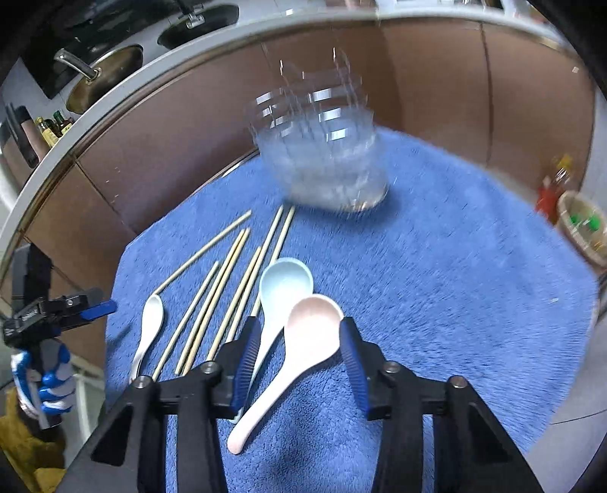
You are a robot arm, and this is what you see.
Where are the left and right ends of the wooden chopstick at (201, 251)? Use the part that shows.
(153, 295) and (251, 211)

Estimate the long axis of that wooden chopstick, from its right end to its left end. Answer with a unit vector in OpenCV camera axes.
x=-0.76, y=0.61, z=-0.23

